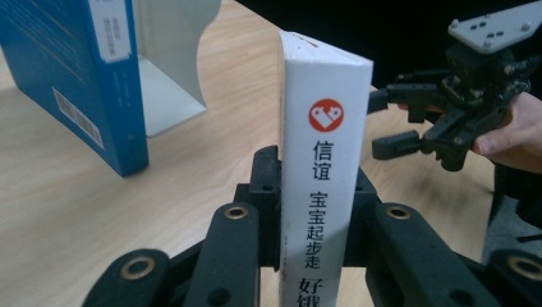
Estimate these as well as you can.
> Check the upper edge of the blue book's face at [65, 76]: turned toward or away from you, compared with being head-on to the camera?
Toward me
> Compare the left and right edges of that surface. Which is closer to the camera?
The right edge
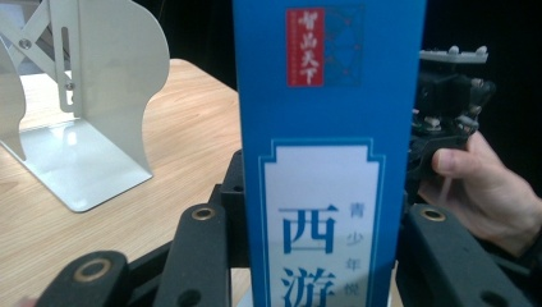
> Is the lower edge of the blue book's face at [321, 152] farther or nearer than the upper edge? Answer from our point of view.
Farther
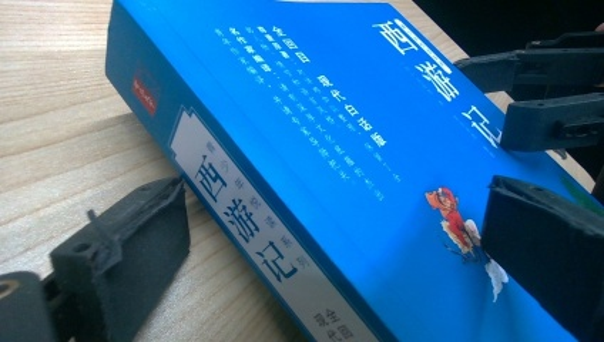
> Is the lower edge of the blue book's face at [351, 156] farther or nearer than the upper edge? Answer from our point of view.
Nearer
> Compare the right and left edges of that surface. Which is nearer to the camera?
The left edge
